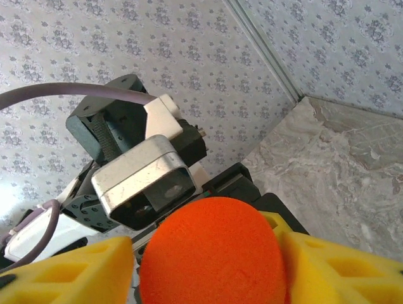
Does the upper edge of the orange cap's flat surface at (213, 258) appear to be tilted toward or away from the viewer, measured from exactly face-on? away
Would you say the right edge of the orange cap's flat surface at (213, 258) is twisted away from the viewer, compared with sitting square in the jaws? no
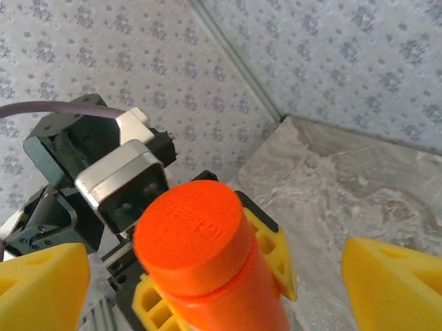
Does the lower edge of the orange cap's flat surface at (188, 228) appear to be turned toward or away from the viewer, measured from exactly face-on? toward
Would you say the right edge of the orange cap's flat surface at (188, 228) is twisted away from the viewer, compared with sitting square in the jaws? no
